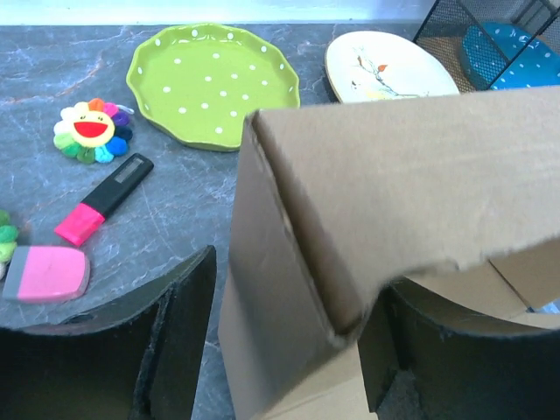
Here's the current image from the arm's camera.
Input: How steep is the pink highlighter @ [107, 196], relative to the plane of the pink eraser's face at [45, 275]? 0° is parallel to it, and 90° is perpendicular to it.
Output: 3 degrees
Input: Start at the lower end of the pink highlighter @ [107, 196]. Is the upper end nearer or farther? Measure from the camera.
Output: farther
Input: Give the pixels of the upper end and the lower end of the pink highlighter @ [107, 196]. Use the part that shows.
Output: [146, 157] and [64, 239]
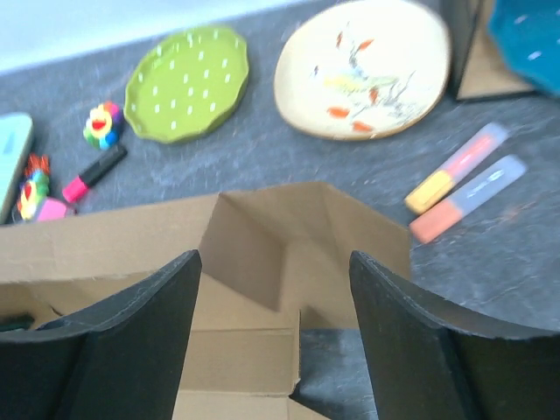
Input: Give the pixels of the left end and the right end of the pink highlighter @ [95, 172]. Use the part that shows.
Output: [65, 199] and [123, 147]
